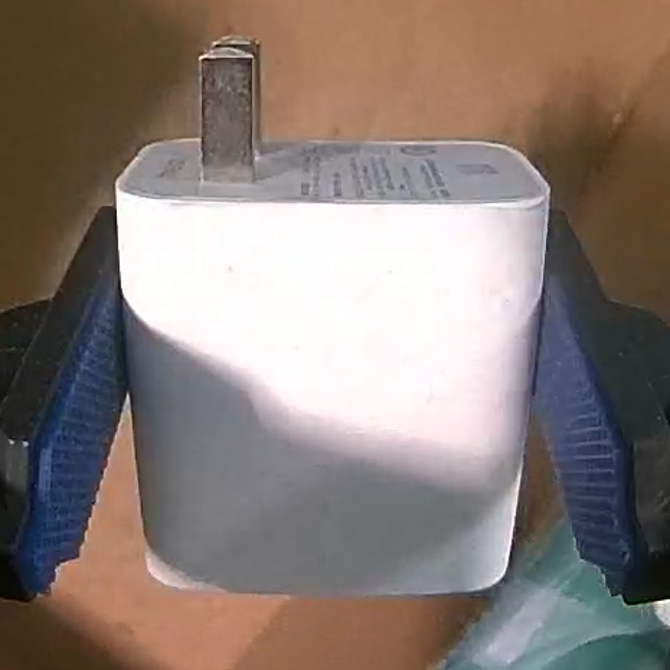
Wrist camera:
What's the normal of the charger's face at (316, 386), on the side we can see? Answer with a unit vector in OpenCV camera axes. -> [0.00, 0.39, -0.92]
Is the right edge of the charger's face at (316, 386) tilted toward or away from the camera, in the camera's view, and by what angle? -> Toward by 1 degree
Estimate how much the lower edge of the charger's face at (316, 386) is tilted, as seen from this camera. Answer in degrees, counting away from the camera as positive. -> 26
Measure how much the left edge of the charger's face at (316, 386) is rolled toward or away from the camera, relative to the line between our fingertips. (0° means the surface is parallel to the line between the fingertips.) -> 0 degrees
